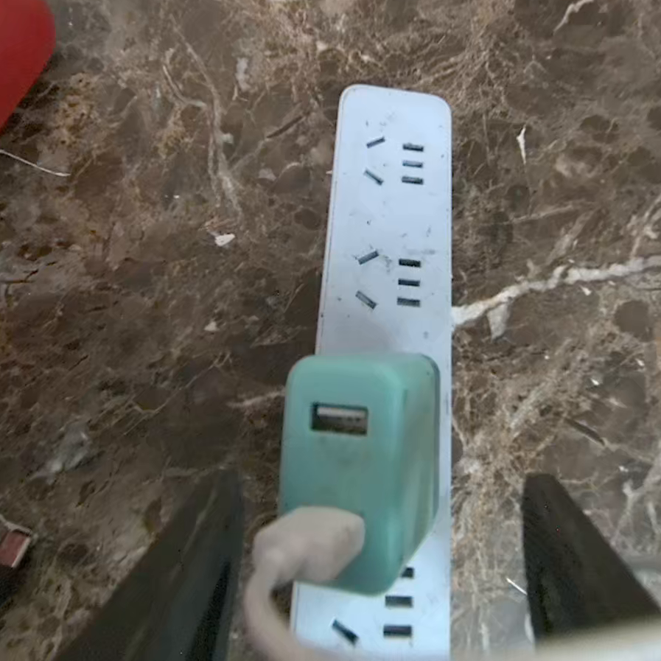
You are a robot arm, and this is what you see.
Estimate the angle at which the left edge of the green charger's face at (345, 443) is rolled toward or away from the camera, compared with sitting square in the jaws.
8 degrees away

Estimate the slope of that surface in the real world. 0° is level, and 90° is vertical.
17 degrees

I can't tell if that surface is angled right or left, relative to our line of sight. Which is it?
Left

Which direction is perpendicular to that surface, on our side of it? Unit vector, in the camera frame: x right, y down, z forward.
x=-0.23, y=-0.07, z=-0.97

